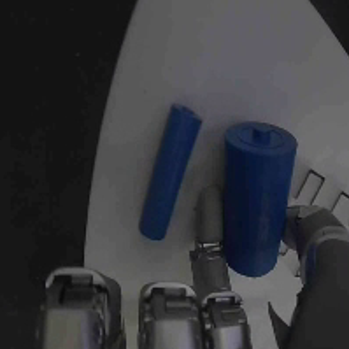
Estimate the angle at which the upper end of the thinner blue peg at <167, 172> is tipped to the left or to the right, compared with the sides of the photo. 16° to the right
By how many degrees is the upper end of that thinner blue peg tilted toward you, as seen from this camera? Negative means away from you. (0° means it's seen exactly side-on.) 19
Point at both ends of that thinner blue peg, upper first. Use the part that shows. <188, 107> and <150, 238>
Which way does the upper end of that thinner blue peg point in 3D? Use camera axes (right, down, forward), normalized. x=0.33, y=-0.89, z=-0.31
